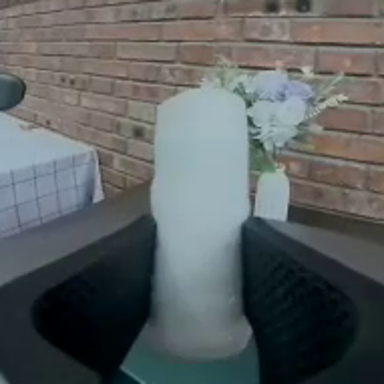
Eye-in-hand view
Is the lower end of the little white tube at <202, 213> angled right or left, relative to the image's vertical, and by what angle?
Left by 3°
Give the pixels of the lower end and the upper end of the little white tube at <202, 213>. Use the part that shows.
<194, 359> and <208, 83>
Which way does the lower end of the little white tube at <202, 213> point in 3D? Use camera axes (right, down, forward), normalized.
(-0.05, 1.00, 0.04)
